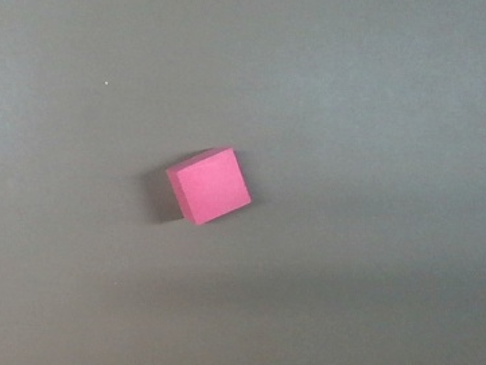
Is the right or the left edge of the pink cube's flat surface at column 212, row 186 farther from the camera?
right
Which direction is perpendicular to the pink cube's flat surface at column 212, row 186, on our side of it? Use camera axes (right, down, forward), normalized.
(0.27, 0.07, -0.96)
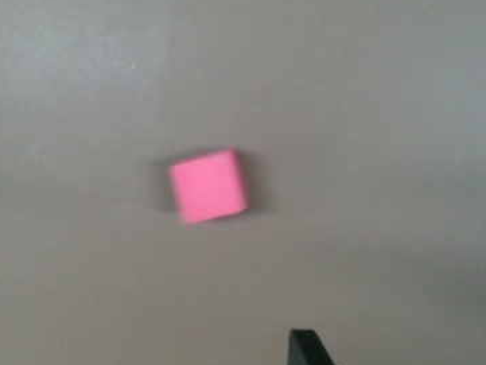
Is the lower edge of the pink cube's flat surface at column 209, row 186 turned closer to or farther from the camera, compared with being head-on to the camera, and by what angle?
farther by 9°
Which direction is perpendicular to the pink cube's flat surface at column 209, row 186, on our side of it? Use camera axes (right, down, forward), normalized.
(-0.07, 0.15, -0.99)
